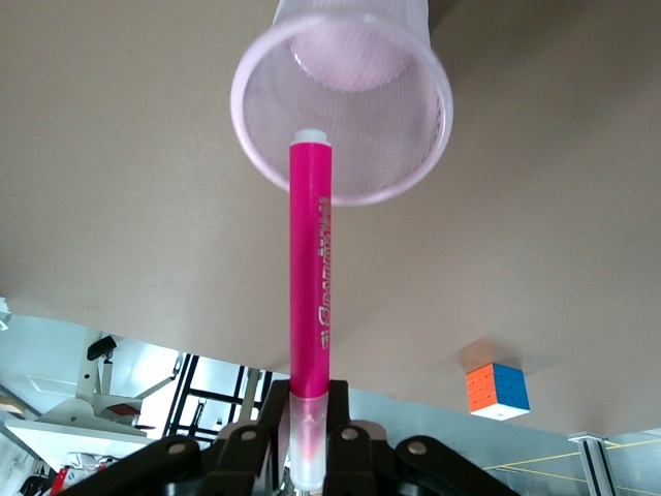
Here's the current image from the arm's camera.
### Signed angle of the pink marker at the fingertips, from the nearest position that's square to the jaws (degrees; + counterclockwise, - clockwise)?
-2

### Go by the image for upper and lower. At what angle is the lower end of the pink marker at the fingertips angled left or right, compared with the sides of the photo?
0 degrees

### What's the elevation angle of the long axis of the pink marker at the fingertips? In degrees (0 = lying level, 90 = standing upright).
48 degrees

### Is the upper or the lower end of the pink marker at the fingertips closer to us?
the upper end

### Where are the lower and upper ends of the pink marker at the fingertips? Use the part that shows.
(308, 490) and (310, 129)

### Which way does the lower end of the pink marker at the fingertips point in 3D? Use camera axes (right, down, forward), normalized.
x=-0.01, y=1.00, z=0.09

